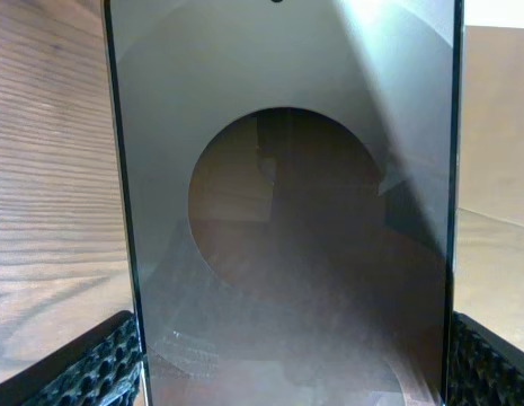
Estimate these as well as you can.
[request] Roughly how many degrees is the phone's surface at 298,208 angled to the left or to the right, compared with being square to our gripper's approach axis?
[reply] 1° to the left
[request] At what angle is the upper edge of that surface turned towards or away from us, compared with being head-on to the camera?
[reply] 11° towards us
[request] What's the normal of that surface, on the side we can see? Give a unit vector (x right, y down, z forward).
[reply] [-0.11, 0.18, -0.98]
